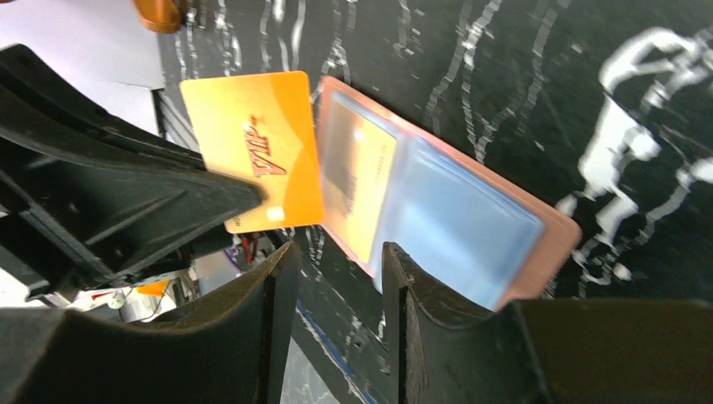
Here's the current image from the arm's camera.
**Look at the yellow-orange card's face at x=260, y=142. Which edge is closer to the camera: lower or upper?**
Upper

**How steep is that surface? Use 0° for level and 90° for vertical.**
60°

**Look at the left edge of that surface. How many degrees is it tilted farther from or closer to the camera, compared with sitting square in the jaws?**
7° closer

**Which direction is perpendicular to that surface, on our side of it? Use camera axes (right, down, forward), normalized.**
(0.13, 0.57, -0.81)

